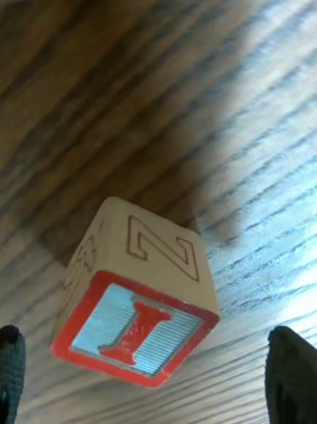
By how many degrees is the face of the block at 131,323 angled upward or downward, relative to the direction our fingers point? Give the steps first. Normal (right, down, forward): [0.07, 0.49, -0.87]
Fingers: [-0.04, -0.44, 0.89]
Result: Down by 3 degrees
